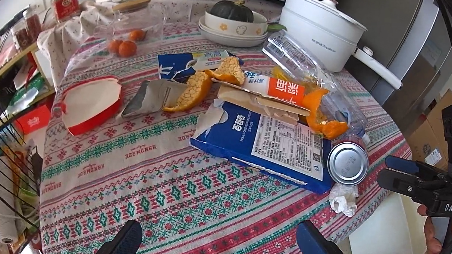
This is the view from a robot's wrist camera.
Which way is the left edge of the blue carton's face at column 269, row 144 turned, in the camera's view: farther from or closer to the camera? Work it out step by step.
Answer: Normal (right, down, forward): (0.15, -0.64, -0.75)
Result: Closer
